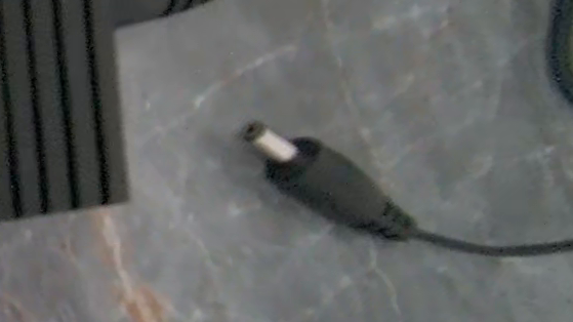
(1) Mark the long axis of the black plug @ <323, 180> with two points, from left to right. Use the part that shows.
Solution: <244, 127> and <411, 240>
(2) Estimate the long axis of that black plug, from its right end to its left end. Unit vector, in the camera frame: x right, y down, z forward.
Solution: [-0.58, -0.51, -0.64]
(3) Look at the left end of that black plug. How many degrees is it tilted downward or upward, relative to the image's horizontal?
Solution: 34 degrees upward
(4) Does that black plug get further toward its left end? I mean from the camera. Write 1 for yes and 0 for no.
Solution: 0
